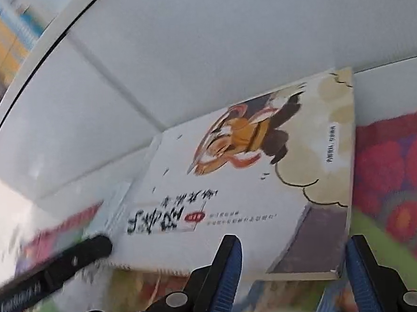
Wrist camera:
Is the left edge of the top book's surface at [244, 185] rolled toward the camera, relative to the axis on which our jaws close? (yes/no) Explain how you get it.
Normal (right, down, forward): x=-0.58, y=-0.65, z=-0.50
Line between the fingertips: x=0.96, y=0.00, z=-0.27
Result: No
